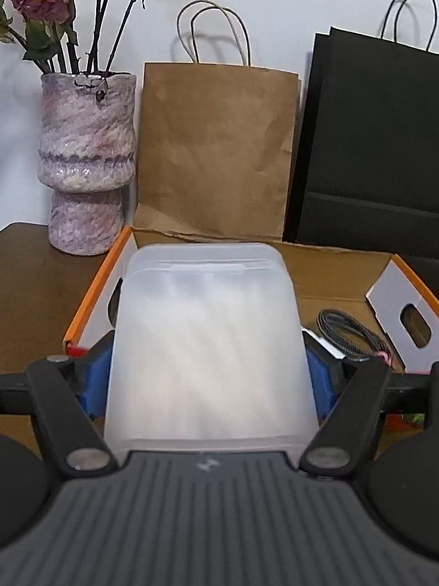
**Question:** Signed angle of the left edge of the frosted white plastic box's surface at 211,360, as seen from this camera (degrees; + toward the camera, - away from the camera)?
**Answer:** 3

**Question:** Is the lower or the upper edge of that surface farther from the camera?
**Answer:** Upper.

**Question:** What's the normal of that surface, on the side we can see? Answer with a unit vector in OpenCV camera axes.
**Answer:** [0.05, -0.65, -0.76]

